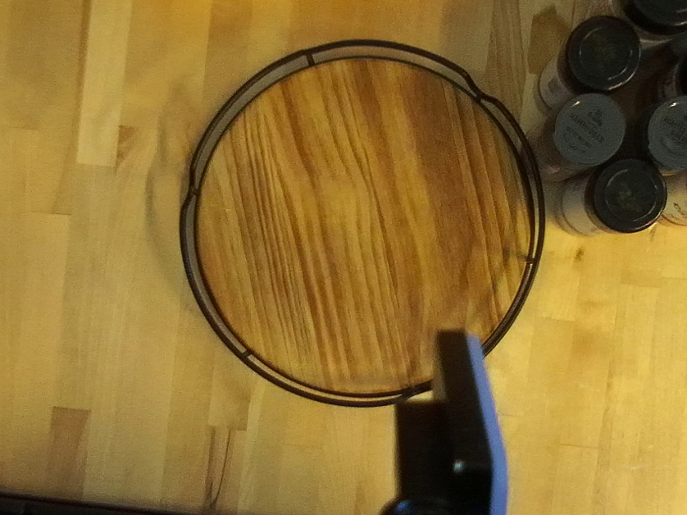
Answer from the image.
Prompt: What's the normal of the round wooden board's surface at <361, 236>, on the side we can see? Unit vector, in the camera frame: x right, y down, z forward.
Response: (-0.04, 0.00, -1.00)

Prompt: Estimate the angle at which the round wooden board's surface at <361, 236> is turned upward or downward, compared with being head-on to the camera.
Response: upward by 1 deg

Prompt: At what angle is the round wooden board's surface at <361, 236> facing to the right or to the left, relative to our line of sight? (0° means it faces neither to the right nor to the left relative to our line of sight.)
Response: to the left by 1 deg

